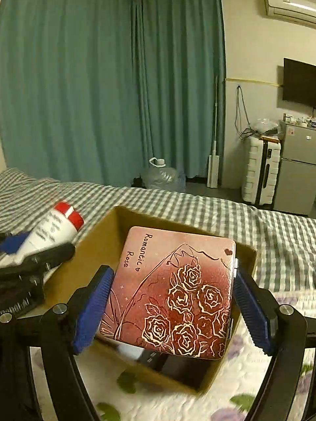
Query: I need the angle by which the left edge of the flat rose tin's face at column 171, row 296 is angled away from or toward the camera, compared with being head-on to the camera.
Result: 4° away from the camera.
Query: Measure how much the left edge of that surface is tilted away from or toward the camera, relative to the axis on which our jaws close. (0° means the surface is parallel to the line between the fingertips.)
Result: 4° away from the camera.
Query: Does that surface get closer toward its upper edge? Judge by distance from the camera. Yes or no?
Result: No.
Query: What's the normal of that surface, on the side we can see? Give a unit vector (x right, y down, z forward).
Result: (-0.12, -0.63, -0.77)
